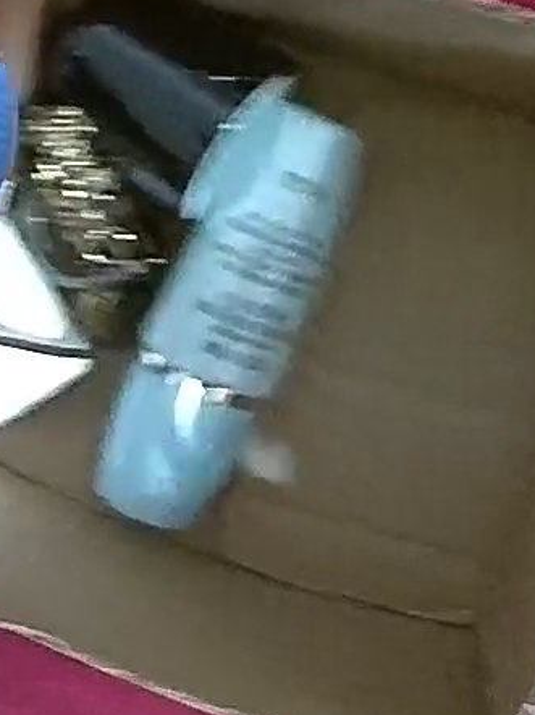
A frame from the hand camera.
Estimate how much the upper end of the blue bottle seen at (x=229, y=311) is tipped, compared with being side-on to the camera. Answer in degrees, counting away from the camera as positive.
-9
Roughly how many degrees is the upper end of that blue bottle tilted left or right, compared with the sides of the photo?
right by 22 deg
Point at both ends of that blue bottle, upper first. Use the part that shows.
(x=319, y=92) and (x=140, y=525)
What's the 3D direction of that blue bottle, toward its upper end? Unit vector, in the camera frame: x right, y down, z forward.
x=0.37, y=-0.91, z=-0.17
